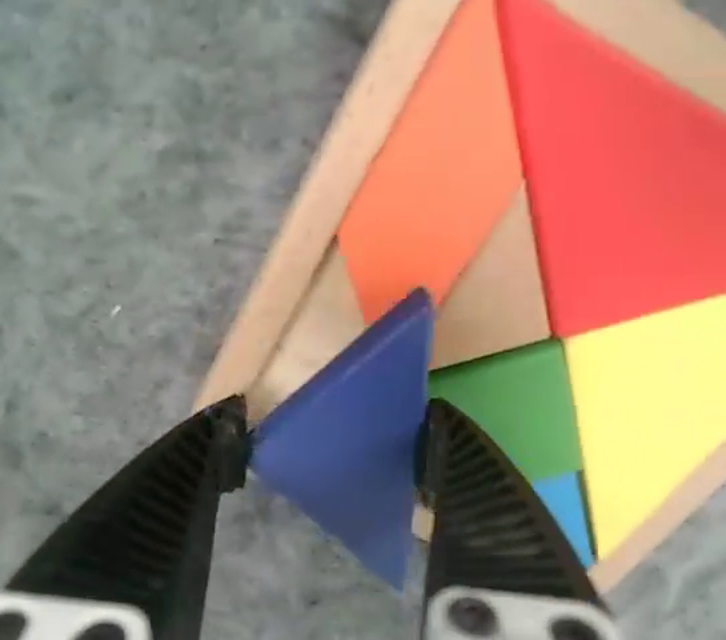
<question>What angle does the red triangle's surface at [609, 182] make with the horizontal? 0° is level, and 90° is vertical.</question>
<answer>2 degrees</answer>
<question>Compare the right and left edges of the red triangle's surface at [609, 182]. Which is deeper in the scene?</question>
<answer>Right</answer>
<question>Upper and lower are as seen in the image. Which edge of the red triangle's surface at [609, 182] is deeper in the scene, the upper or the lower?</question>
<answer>Lower</answer>
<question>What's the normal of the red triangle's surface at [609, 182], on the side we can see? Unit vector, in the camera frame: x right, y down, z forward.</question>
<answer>x=0.16, y=0.46, z=-0.87</answer>
